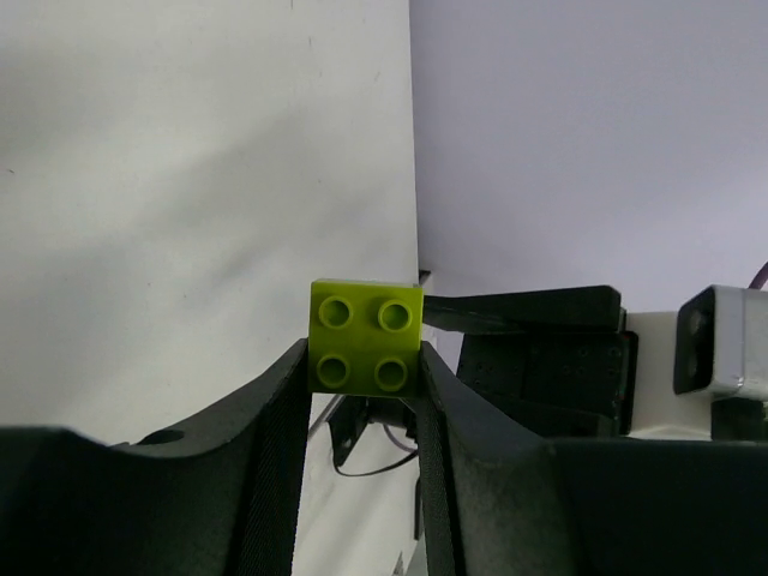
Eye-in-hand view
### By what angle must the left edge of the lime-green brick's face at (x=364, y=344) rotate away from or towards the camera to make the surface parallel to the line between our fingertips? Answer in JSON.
{"turn": "none", "degrees": 0}

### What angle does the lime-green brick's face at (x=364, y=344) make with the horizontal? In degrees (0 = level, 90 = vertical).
68 deg

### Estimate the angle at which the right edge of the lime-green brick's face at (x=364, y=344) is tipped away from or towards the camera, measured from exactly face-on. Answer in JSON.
{"direction": "towards", "degrees": 2}

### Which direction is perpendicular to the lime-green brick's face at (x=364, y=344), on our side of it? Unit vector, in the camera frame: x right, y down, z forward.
[0.00, 0.02, -1.00]

